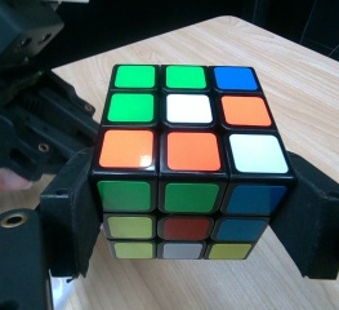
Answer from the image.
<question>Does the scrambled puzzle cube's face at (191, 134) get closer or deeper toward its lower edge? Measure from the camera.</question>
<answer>closer</answer>
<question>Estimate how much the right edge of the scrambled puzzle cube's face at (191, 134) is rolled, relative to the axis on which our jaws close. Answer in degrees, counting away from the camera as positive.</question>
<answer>-1</answer>
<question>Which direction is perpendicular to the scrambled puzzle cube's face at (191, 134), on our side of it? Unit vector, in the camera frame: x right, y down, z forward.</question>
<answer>(0.04, -0.65, -0.76)</answer>
